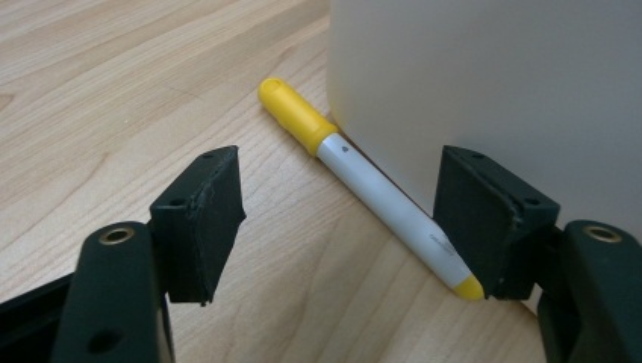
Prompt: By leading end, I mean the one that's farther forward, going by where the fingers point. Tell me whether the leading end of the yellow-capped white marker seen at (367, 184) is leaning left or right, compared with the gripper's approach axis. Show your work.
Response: Ends: left (263, 81); right (481, 298)
Axis, right to left (right, down, forward): (-0.66, -0.69, 0.30)
Fingers: (0.00, -0.30, 0.95)
Result: left

